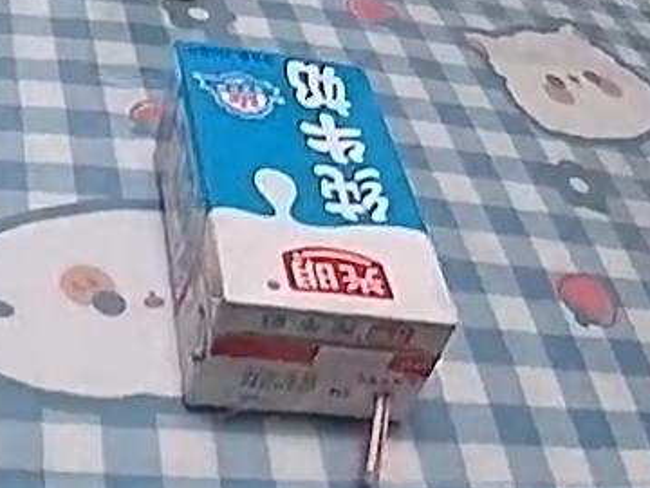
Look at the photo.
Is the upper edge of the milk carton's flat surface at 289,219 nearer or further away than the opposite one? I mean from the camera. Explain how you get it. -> Normal (right, down, forward): (0.32, -0.71, -0.62)
Result: further away
